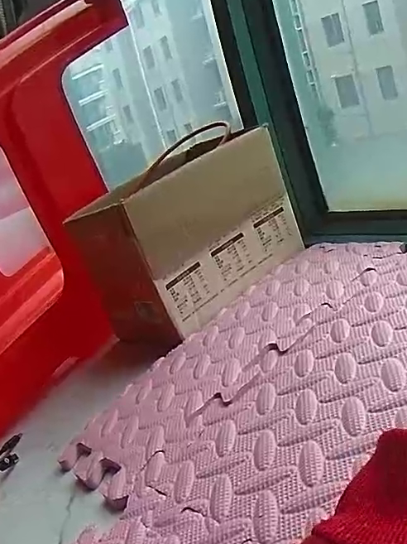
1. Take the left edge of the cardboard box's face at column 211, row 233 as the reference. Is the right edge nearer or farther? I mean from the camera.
Farther
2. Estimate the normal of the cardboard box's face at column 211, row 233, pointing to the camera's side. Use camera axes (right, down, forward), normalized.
[0.54, 0.00, -0.84]
